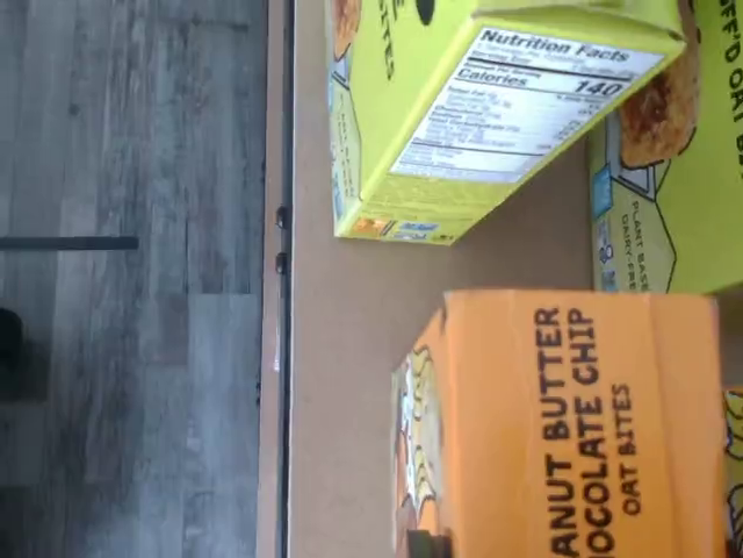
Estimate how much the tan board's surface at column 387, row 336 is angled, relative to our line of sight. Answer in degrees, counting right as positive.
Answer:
10
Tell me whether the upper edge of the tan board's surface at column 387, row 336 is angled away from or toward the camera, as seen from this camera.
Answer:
Away from the camera.
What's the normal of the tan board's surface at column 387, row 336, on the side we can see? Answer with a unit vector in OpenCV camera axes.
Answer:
(0.15, -0.24, -0.96)
